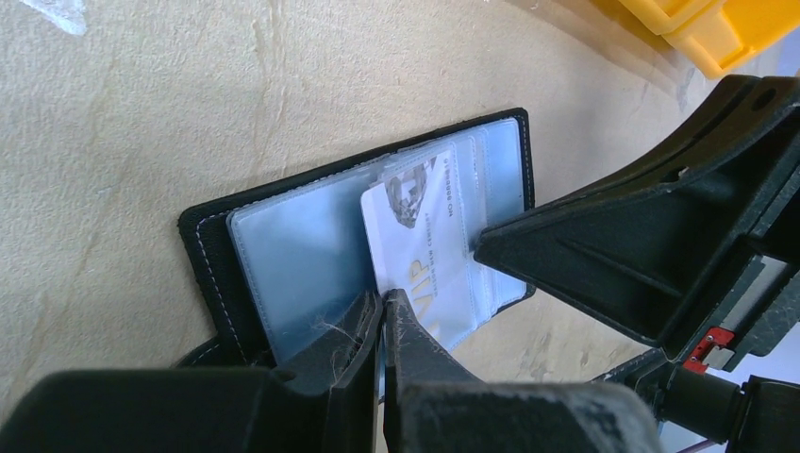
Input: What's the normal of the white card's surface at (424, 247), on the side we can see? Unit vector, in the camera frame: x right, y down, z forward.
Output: (0.67, 0.15, -0.73)
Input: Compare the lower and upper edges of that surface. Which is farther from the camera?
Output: the lower edge
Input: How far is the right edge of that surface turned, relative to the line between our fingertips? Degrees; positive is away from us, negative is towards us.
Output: 43
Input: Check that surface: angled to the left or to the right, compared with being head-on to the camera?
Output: to the right
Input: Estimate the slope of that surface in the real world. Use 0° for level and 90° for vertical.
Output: 3°
